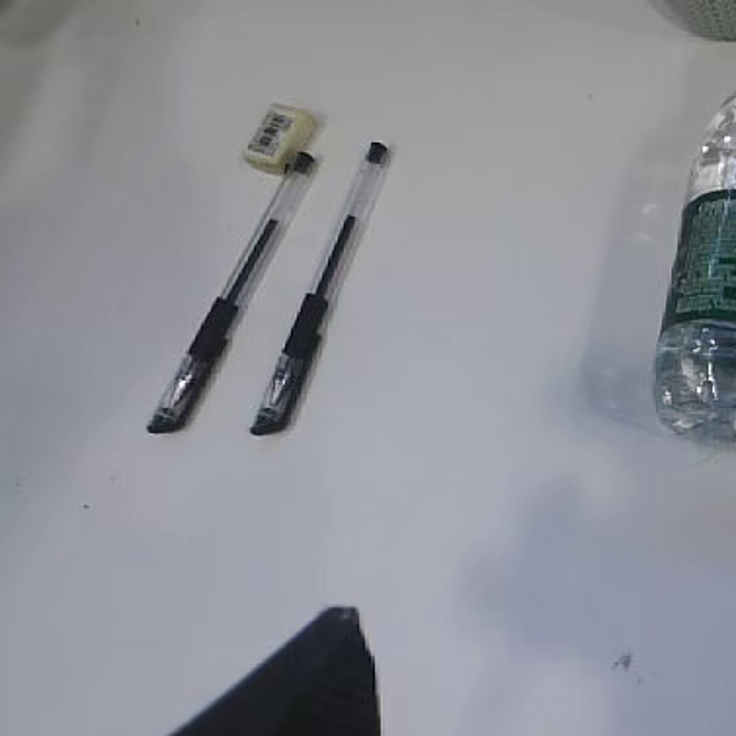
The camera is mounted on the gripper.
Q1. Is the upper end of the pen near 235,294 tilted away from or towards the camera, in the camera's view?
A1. Away from the camera

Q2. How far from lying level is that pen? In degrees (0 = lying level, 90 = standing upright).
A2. 3°

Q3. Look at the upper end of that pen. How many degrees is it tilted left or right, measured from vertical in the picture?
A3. 28° right

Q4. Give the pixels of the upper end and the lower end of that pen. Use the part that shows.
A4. 309,155 and 159,436

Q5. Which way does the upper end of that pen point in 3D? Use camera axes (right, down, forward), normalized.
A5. x=0.41, y=-0.88, z=0.25

